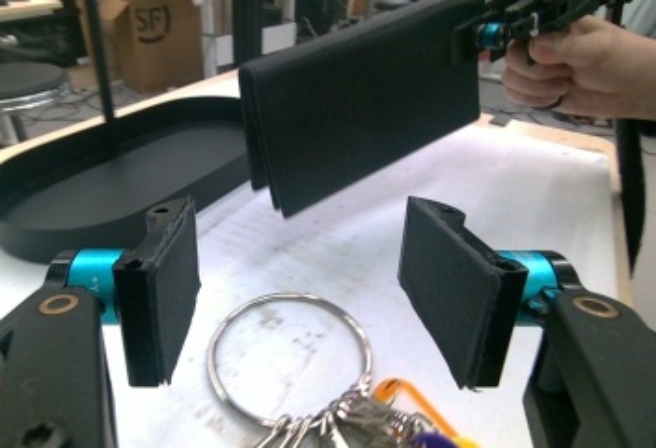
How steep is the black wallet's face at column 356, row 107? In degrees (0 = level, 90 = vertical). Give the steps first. Normal (right, down, forward): x=0.53, y=0.32, z=-0.79
Up: x=0.10, y=-0.82, z=-0.56
Result: 76°
